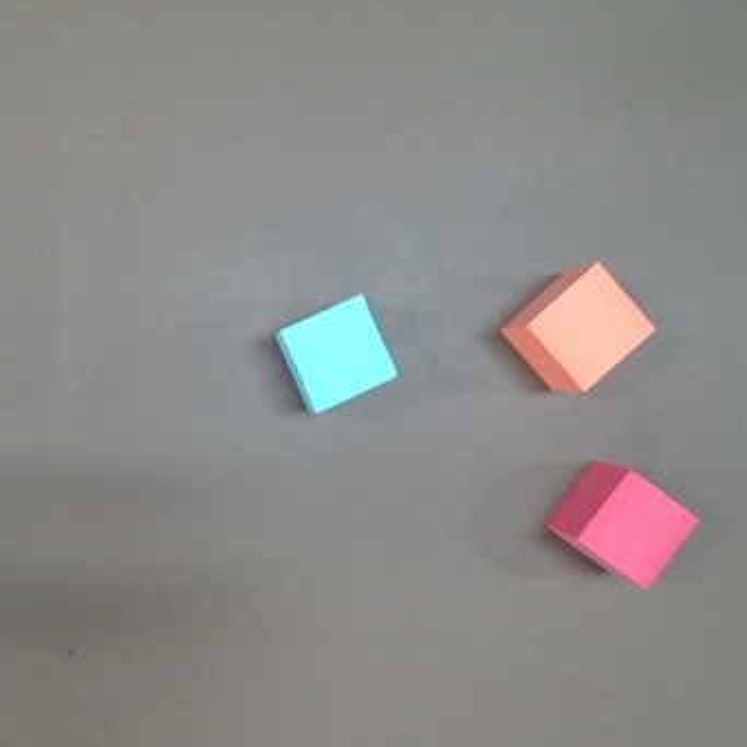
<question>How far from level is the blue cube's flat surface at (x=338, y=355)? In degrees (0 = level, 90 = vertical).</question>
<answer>2°</answer>
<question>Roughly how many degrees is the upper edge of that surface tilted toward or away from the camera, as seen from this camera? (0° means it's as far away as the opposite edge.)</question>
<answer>Away from the camera by 2°</answer>
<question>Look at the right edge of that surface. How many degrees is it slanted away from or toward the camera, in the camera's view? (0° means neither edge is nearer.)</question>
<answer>Away from the camera by 5°</answer>
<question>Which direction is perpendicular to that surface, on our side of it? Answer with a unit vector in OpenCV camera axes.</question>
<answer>(0.13, -0.01, -0.99)</answer>
